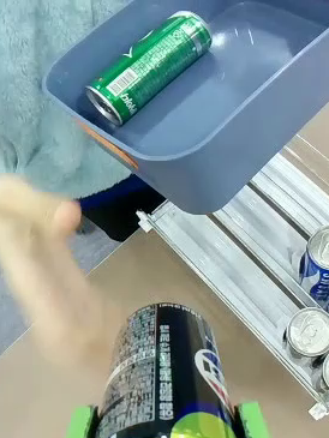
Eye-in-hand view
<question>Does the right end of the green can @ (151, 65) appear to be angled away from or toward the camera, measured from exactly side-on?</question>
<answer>Away from the camera</answer>
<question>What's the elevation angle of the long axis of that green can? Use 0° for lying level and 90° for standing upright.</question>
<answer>3 deg</answer>
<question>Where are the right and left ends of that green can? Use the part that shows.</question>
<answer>(204, 22) and (99, 111)</answer>
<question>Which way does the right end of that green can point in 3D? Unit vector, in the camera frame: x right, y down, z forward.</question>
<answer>(0.70, -0.71, 0.09)</answer>
